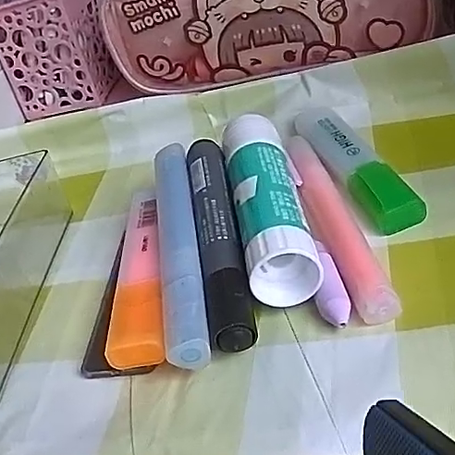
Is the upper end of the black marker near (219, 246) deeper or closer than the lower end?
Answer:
deeper
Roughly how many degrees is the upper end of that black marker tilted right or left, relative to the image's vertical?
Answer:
left by 10 degrees
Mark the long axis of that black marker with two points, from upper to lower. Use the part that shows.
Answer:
(200, 140) and (237, 352)
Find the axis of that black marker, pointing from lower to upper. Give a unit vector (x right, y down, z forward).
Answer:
(-0.13, -0.66, 0.74)
